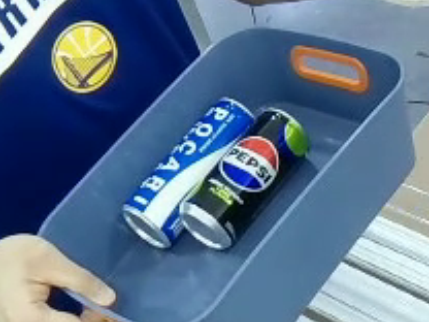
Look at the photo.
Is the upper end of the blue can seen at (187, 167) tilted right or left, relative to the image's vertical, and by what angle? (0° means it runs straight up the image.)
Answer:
Right by 38°
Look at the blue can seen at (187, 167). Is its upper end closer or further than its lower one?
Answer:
Further
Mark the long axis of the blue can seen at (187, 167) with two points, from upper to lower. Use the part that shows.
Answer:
(240, 102) and (136, 234)
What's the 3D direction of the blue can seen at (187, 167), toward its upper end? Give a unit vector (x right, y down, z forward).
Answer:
[0.58, -0.74, 0.34]
